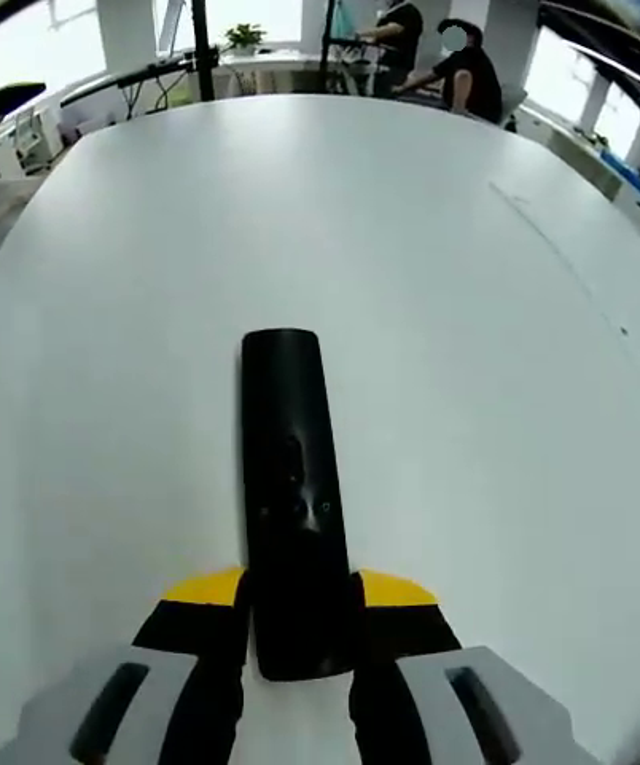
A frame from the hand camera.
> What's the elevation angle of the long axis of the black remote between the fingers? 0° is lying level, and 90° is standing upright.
1 degree
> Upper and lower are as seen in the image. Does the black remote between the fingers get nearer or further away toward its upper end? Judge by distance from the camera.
further away
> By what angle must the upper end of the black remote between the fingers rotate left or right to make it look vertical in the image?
turn it 4 degrees right
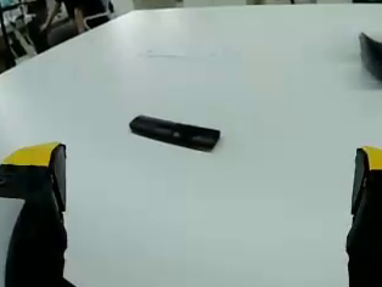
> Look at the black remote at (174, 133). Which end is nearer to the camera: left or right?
the right end
